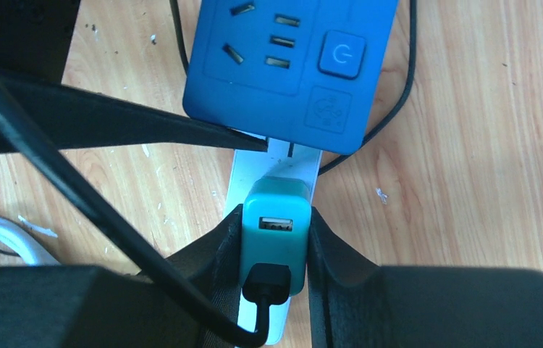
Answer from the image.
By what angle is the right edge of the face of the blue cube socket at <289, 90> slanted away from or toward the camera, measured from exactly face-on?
Toward by 2°.

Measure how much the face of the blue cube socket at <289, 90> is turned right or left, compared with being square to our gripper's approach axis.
Left by 3°.

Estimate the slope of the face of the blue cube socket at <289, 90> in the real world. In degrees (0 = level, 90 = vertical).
6°.

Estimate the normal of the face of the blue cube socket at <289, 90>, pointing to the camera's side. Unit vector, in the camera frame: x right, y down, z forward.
x=-0.10, y=0.15, z=-0.98

